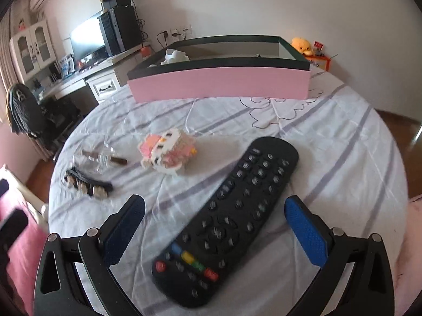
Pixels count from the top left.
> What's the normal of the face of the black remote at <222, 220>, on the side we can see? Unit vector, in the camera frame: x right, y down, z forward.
(-0.09, -0.63, -0.77)
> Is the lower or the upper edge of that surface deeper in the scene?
The upper edge.
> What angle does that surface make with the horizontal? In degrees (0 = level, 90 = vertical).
3 degrees.
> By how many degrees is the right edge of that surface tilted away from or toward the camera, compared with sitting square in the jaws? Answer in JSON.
{"direction": "toward", "degrees": 5}
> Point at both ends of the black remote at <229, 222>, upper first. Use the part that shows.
<283, 139> and <166, 295>
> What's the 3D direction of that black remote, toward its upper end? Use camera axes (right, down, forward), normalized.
(0.60, -0.65, 0.47)
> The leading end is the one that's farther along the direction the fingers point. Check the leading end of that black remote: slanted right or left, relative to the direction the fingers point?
Right.
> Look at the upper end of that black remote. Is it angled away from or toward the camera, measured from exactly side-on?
Away.
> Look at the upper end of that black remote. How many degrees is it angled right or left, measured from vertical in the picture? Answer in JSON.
{"direction": "right", "degrees": 37}
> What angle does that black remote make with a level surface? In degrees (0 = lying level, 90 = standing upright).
0 degrees.
